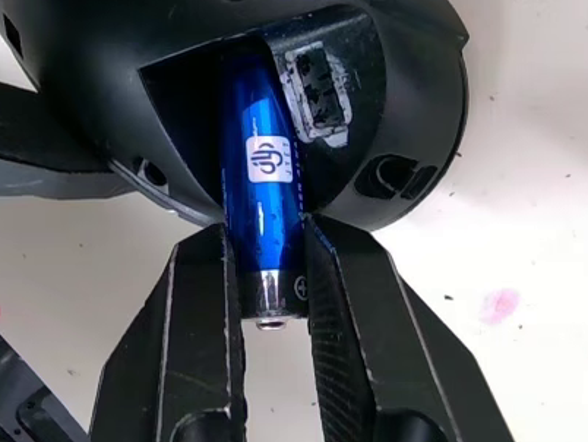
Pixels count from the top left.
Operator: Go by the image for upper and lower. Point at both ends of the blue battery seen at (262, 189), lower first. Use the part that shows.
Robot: (274, 327) and (249, 50)
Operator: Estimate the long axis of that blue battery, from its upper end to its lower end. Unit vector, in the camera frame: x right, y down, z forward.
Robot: (0.09, 0.99, -0.11)
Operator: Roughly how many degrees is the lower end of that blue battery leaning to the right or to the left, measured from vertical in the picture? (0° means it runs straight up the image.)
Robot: to the right by 5 degrees
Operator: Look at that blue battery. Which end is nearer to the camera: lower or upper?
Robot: the lower end
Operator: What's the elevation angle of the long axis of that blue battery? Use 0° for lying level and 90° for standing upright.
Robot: 22 degrees
